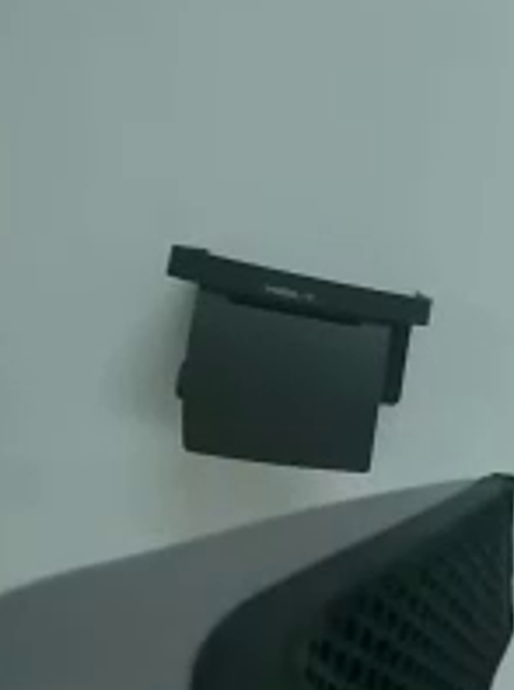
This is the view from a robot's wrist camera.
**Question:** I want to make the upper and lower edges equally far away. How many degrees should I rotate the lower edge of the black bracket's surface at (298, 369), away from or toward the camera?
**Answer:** Turn it 15 degrees toward the camera.

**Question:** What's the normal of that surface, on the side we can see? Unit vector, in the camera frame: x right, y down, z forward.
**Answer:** x=-0.16, y=0.23, z=-0.96

